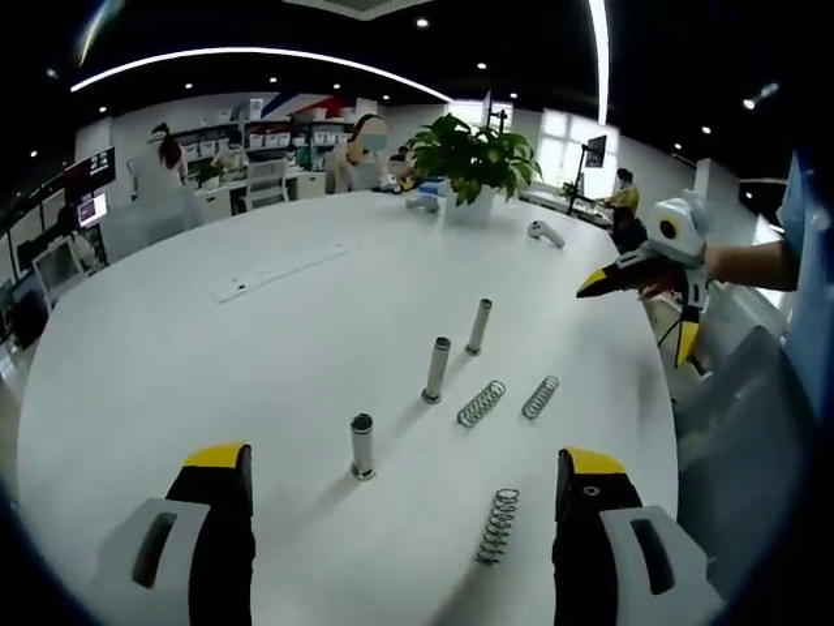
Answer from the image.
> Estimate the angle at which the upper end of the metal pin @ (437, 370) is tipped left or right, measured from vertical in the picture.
12 degrees right.
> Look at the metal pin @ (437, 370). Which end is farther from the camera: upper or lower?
The lower end.
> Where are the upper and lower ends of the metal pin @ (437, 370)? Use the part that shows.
(444, 337) and (429, 402)
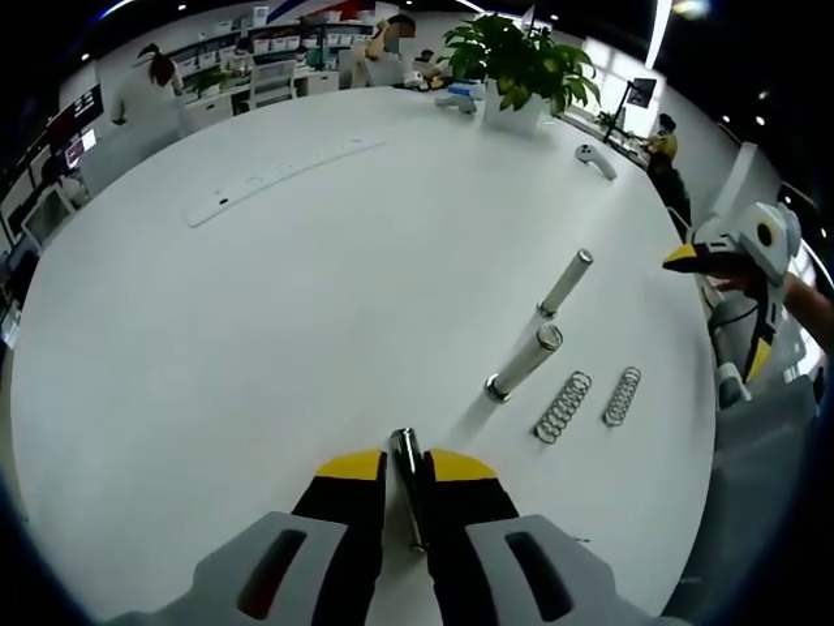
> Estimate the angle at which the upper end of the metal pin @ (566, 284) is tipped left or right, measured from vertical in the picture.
36 degrees right.
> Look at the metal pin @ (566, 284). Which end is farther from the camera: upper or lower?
The lower end.
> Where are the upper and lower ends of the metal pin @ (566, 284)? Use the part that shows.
(588, 252) and (542, 315)
